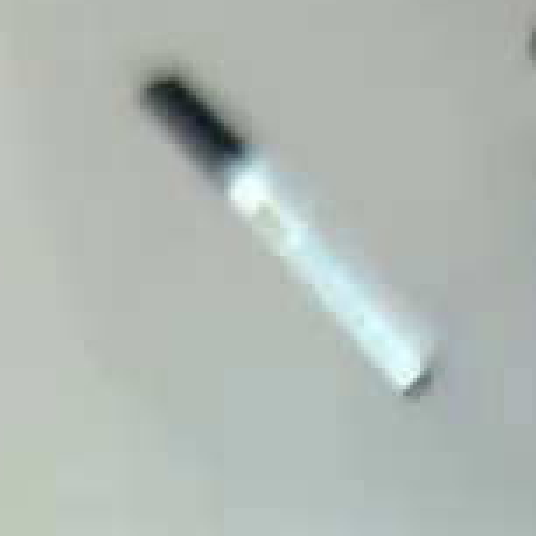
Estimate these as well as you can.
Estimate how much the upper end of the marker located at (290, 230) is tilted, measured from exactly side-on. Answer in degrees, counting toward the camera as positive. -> -21
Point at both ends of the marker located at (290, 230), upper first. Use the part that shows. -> (152, 78) and (423, 386)
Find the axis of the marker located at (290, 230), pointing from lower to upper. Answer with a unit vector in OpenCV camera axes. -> (-0.60, -0.72, 0.33)
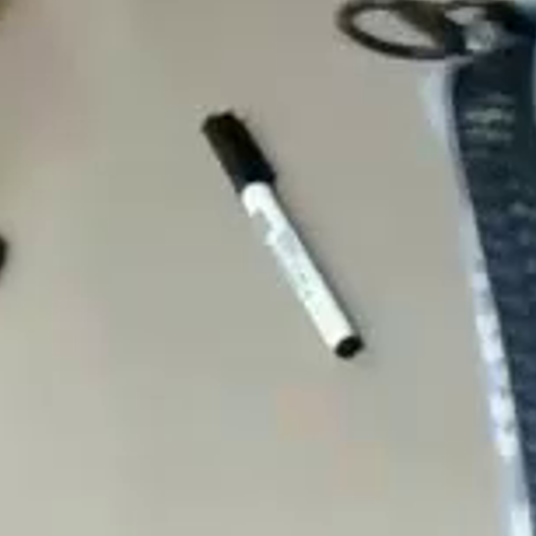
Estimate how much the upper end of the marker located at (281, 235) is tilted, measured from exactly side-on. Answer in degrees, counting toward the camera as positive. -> -43
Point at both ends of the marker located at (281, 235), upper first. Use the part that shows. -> (215, 113) and (346, 358)
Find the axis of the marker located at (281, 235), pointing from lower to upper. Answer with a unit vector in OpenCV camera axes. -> (-0.34, -0.67, 0.66)
